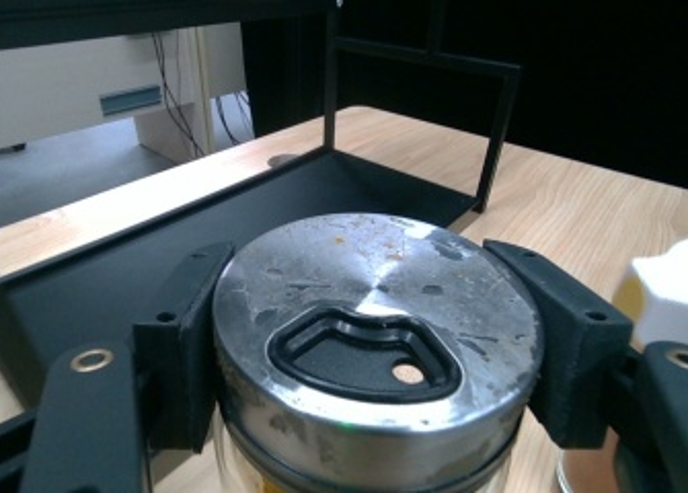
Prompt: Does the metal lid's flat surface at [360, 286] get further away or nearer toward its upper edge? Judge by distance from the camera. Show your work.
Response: Normal (right, down, forward): (0.06, -0.82, -0.56)
Result: further away

